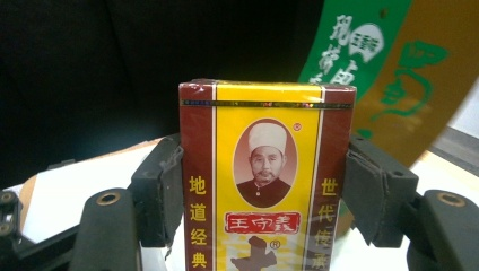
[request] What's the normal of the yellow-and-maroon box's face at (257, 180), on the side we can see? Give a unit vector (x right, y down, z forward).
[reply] (0.00, 0.22, -0.97)
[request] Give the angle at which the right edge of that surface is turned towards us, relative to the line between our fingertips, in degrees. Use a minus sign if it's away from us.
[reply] 0
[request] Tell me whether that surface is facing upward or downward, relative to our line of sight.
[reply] Downward
